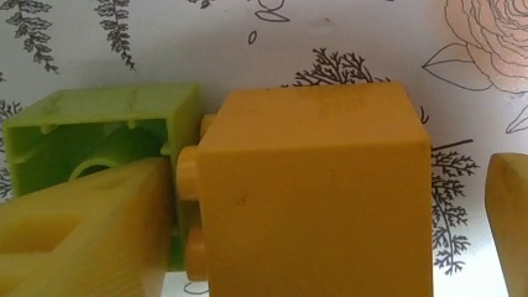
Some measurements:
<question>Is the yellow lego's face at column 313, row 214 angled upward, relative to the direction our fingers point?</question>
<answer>yes</answer>
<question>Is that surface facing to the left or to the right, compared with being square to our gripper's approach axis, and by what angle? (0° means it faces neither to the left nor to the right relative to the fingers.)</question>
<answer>1 deg left</answer>
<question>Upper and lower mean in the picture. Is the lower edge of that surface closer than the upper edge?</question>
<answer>no</answer>
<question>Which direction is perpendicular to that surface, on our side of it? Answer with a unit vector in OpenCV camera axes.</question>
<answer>(-0.14, 0.40, -0.91)</answer>
